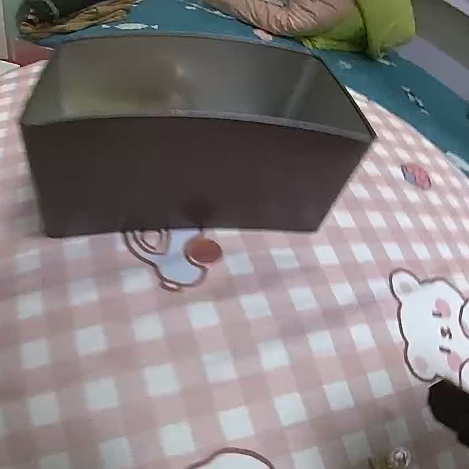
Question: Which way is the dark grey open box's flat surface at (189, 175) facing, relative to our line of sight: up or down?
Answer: Down.

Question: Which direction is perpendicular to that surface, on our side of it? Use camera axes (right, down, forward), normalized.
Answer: (0.14, 0.78, -0.61)

